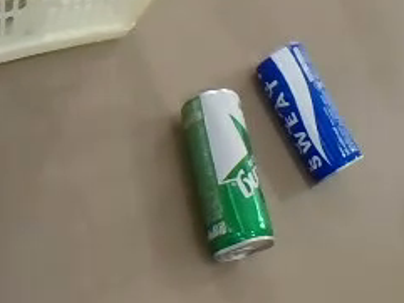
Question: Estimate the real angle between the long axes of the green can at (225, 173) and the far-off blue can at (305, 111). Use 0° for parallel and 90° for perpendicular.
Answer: 19°

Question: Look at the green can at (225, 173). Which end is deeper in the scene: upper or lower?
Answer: The upper end

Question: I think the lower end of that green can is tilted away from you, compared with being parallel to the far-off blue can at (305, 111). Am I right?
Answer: No

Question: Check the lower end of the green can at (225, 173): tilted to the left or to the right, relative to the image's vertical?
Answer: To the right

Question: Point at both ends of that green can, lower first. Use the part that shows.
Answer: (247, 256) and (208, 90)

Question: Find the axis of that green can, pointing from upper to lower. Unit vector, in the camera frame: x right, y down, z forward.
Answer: x=0.22, y=0.91, z=-0.34

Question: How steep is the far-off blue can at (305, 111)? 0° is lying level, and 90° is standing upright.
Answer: 1°

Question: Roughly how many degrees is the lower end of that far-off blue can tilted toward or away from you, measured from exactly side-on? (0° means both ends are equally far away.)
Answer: Toward me by 7°

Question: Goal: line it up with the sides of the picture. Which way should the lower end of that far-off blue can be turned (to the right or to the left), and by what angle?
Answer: Turn it to the left by 28°

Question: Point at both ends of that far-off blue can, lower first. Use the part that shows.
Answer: (337, 171) and (274, 51)

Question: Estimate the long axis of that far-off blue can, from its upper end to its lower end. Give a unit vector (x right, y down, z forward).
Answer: x=0.48, y=0.87, z=-0.15

